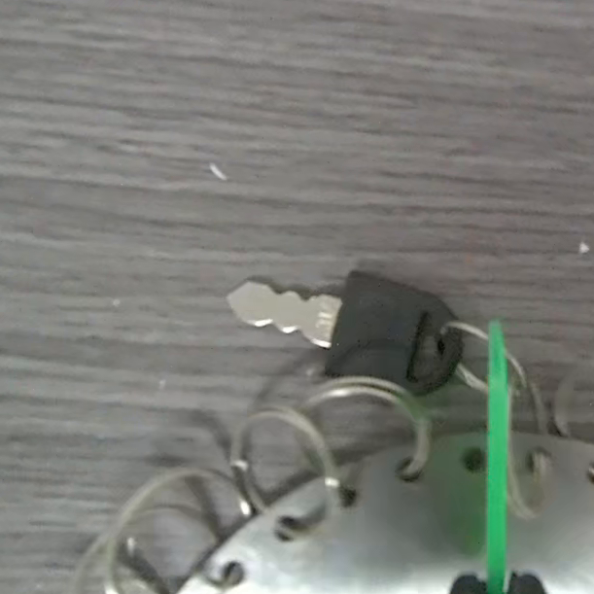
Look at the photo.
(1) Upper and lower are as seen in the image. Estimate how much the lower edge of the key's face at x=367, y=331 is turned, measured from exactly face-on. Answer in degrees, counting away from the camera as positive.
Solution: 9
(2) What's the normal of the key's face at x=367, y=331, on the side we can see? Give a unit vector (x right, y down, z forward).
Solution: x=-0.23, y=0.11, z=-0.97
